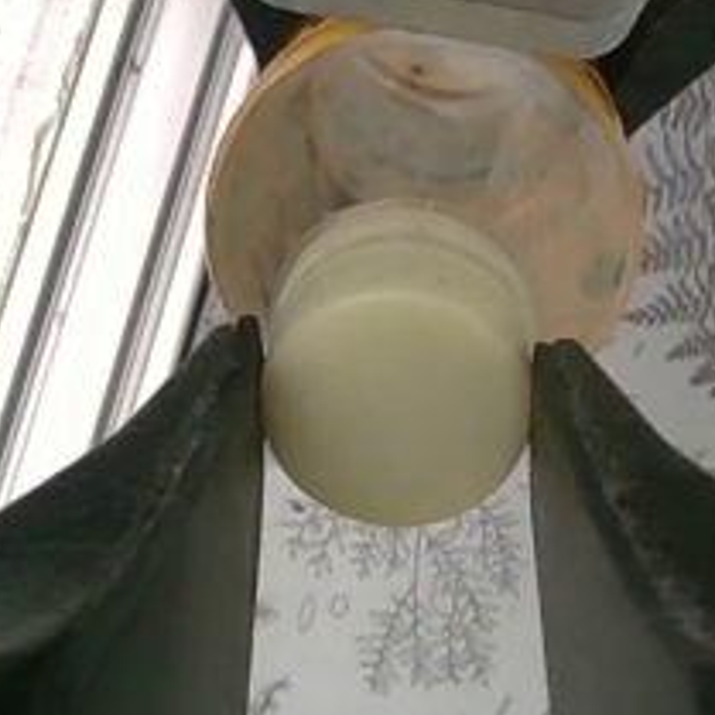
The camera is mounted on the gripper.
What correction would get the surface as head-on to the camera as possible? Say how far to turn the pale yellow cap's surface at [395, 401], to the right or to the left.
turn it left by 2°
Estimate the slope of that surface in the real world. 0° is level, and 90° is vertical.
29°
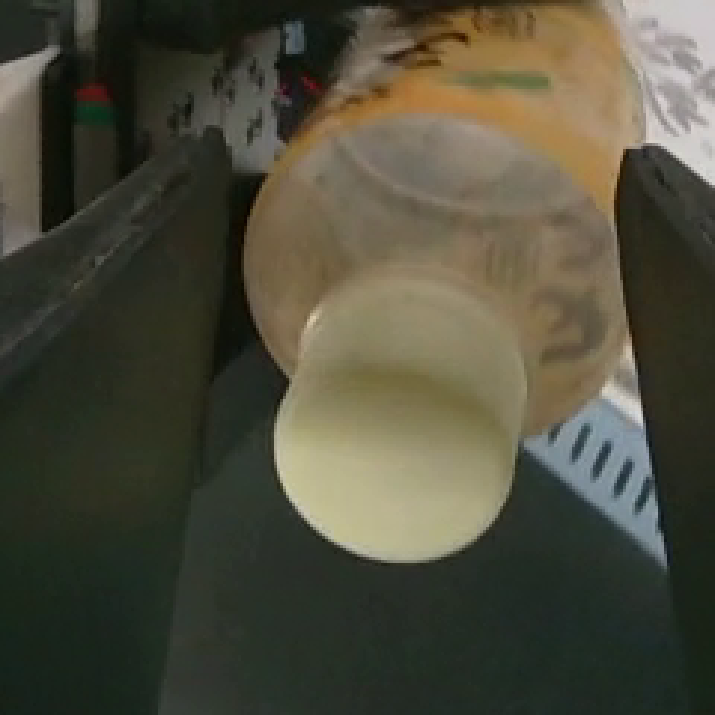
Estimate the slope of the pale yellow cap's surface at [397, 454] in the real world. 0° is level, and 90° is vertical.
36°
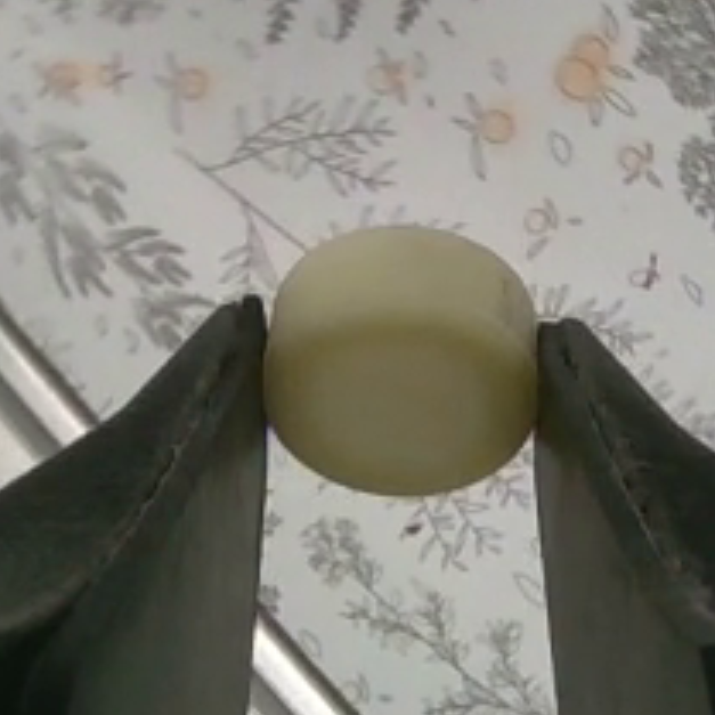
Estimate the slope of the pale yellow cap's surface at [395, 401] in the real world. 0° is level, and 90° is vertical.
37°
